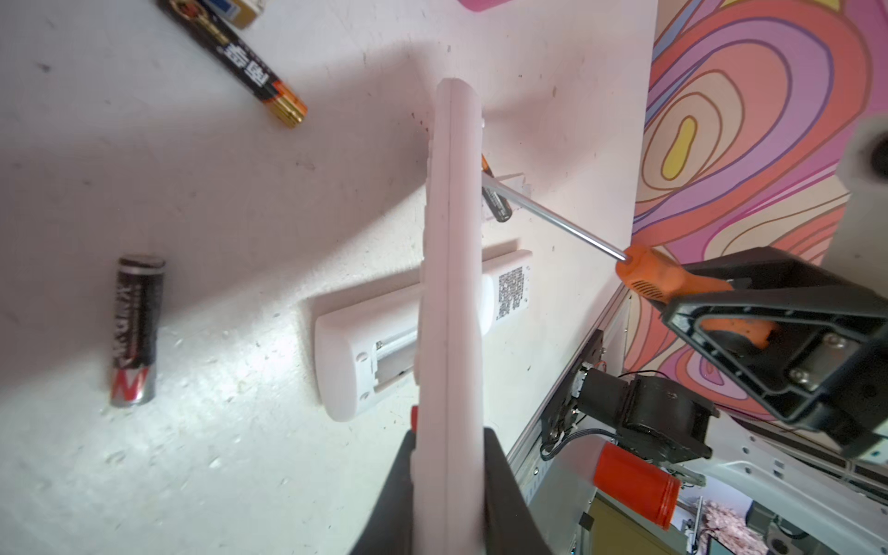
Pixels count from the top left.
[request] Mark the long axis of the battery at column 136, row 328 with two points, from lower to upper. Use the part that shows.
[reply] column 131, row 406 and column 141, row 255
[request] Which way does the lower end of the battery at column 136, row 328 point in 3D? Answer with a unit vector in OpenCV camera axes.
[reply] [-0.18, 0.97, 0.13]
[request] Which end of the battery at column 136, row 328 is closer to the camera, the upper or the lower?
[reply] The upper end.
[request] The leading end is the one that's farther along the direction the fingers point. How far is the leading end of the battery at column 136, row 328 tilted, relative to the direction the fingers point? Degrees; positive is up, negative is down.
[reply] 70
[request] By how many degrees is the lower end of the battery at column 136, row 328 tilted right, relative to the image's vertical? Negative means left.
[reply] -4
